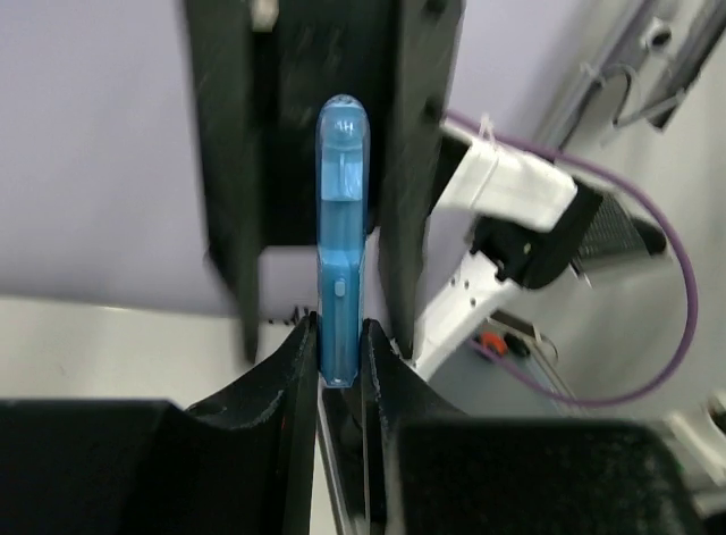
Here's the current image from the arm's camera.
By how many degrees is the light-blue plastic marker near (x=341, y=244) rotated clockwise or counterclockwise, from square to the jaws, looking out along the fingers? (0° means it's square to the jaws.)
Clockwise by 3°.

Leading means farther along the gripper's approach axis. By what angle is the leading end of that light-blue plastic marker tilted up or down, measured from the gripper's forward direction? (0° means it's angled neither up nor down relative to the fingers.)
Up by 66°.

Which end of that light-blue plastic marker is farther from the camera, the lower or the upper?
The lower end.

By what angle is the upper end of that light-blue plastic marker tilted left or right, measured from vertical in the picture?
Right by 2°.

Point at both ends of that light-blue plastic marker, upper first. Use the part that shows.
(x=346, y=96) and (x=337, y=387)

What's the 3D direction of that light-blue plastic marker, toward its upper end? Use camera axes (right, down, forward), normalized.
[0.05, -0.90, -0.43]

